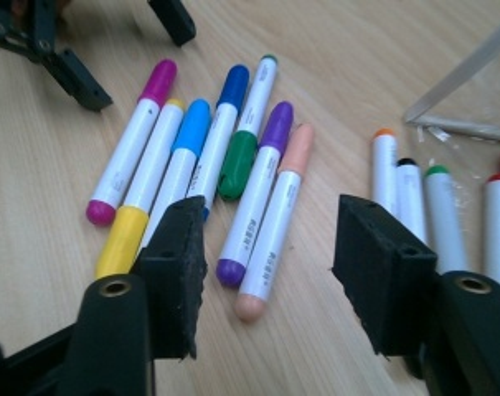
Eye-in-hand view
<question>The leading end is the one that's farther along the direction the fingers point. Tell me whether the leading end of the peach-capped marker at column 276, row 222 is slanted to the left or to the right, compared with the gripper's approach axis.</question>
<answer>To the right</answer>
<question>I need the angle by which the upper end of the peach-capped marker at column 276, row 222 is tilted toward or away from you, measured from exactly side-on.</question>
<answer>33° away from me</answer>
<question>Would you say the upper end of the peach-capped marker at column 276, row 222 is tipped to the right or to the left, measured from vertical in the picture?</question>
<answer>To the right</answer>
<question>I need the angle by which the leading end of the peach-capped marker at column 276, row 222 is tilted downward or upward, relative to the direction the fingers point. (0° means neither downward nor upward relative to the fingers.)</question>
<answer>38° upward</answer>
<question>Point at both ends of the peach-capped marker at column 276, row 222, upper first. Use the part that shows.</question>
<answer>column 305, row 124 and column 246, row 322</answer>
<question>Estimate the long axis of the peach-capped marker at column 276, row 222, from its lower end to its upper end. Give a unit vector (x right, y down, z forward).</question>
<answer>(0.29, -0.79, 0.54)</answer>
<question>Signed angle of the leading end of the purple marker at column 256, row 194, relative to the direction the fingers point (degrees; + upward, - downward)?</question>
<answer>39</answer>
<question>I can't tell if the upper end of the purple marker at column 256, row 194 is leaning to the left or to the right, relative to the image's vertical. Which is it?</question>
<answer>To the right</answer>
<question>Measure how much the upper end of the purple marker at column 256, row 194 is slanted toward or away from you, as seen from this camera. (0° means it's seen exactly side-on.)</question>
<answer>36° away from me</answer>
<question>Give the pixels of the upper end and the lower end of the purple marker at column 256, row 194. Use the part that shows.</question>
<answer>column 286, row 102 and column 225, row 285</answer>
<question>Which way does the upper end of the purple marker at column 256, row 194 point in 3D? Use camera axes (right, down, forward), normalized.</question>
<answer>(0.27, -0.80, 0.54)</answer>
